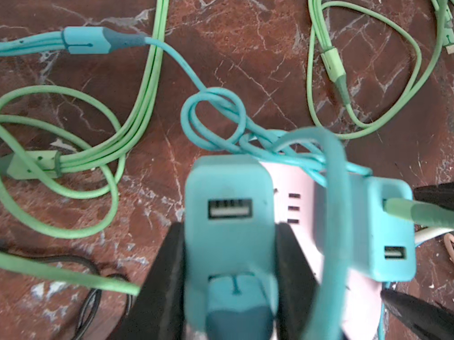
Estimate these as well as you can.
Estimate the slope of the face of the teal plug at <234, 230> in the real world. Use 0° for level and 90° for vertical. 11 degrees.
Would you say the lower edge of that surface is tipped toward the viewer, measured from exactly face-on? No.
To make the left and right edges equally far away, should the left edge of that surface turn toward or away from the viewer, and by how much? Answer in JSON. {"turn": "away", "degrees": 7}
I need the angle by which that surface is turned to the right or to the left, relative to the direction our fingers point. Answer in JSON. {"direction": "right", "degrees": 8}
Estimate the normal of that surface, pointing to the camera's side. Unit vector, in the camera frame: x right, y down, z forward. (0.09, 0.10, -0.99)
